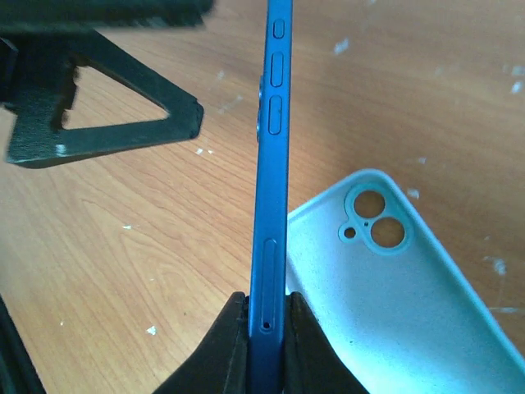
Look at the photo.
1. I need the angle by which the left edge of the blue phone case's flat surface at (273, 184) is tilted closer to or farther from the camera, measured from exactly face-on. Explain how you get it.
Normal (right, down, forward): x=0.00, y=-0.31, z=-0.95
Result: Closer by 2°.
